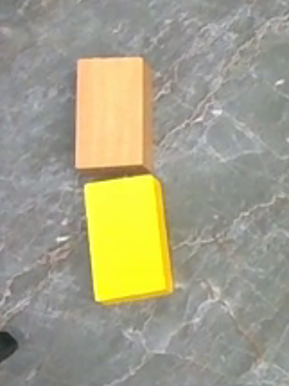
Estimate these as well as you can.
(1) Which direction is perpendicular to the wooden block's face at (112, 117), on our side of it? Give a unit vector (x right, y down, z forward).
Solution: [-0.25, -0.27, -0.93]
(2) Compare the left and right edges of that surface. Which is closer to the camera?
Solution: Right
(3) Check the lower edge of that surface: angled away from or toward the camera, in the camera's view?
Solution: Toward
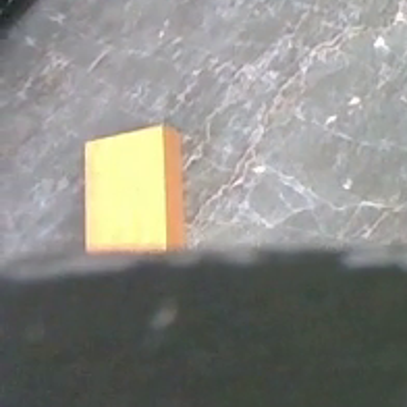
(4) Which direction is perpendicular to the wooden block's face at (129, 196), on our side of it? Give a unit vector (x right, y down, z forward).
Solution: [-0.41, -0.18, -0.90]
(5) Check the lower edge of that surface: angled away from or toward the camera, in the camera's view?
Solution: Toward
